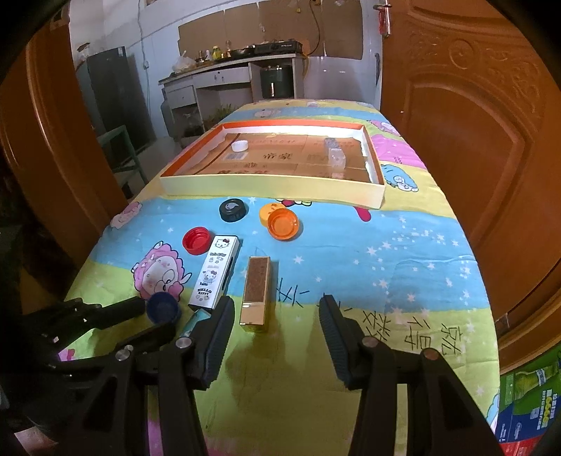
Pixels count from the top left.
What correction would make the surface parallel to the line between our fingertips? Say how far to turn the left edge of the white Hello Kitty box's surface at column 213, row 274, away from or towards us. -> Turn it 7° towards us.
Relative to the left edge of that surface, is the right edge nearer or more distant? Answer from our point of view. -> Nearer.
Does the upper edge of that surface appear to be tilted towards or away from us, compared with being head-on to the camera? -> Away from us.
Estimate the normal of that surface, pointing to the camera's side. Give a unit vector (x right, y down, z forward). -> x=-0.12, y=-0.70, z=-0.70
